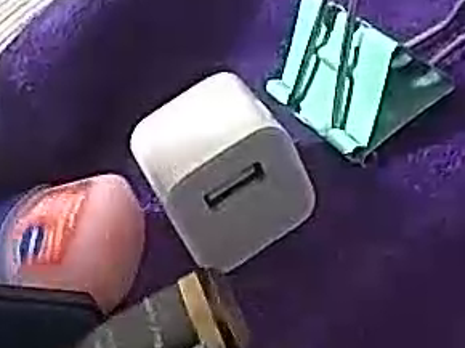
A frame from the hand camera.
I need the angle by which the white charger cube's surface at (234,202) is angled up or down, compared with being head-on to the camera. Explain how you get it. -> Normal (right, down, forward): (0.31, 0.43, -0.85)
Result: 29 degrees down
